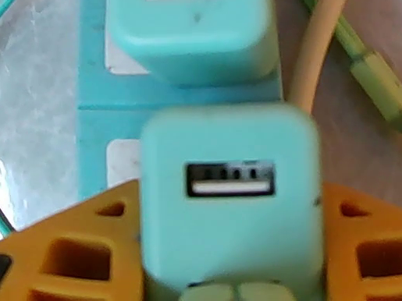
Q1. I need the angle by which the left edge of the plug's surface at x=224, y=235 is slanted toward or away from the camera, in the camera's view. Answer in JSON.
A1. {"direction": "away", "degrees": 4}

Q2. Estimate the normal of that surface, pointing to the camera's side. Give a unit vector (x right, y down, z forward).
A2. (-0.11, -0.02, -0.99)

